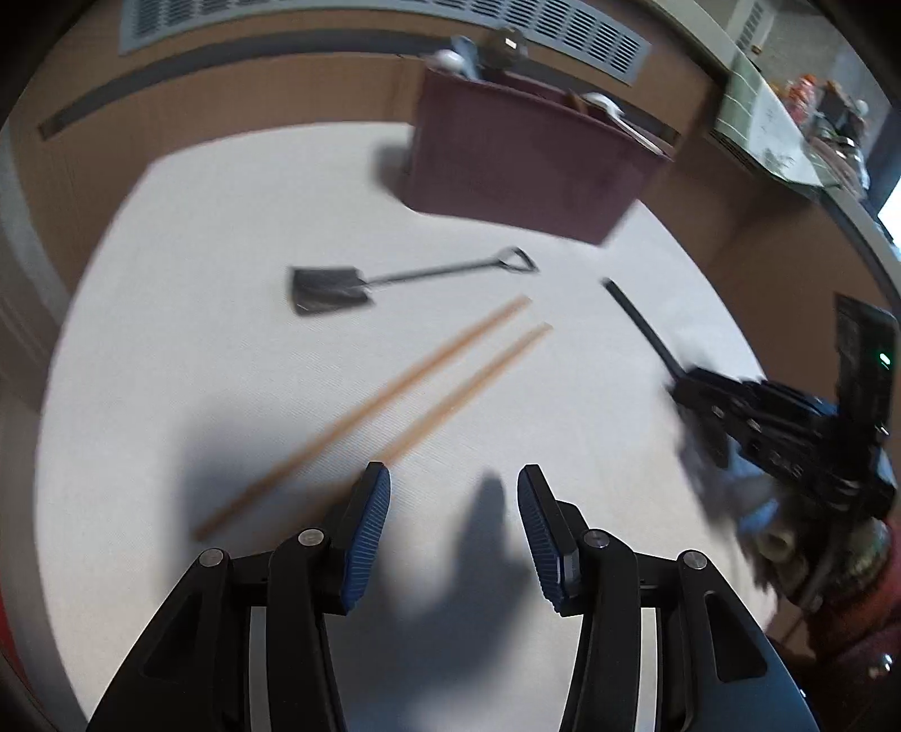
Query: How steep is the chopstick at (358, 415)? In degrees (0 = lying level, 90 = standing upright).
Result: 0 deg.
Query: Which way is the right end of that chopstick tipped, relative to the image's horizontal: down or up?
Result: Up.
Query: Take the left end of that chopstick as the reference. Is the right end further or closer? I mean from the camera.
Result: Further.
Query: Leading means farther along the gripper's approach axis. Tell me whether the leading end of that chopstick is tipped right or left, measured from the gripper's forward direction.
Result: Right.
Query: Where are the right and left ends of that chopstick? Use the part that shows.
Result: (527, 296) and (196, 537)
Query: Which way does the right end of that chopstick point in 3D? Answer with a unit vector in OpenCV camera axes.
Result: (0.69, -0.51, 0.52)
